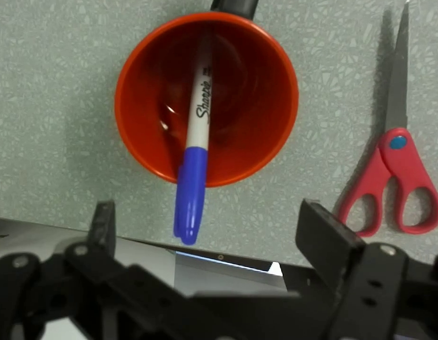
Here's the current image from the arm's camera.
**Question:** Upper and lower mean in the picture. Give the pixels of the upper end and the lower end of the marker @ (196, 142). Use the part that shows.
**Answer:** (208, 35) and (184, 244)

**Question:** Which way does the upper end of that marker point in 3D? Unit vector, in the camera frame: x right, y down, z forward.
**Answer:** x=0.08, y=-0.94, z=0.32

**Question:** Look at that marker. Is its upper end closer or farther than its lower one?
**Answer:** Farther

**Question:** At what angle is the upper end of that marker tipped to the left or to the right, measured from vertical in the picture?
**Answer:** Right by 7 degrees

